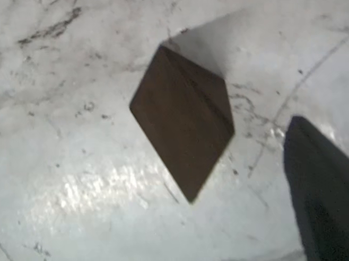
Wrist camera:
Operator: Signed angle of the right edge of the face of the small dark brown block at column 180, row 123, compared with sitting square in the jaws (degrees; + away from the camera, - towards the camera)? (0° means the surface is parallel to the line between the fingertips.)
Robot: -45
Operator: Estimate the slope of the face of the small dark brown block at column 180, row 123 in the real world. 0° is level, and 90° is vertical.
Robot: 45 deg
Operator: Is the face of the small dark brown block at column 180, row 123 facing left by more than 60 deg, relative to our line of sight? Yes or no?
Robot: No
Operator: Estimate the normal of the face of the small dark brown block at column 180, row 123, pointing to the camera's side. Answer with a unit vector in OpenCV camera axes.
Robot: (-0.62, 0.08, -0.78)
